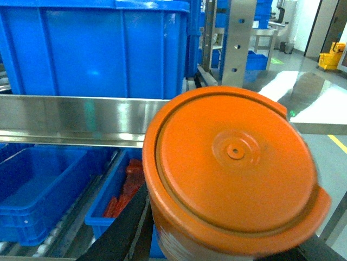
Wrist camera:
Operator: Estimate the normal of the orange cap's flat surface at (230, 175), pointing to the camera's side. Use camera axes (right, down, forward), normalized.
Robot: [0.02, -0.17, -0.99]
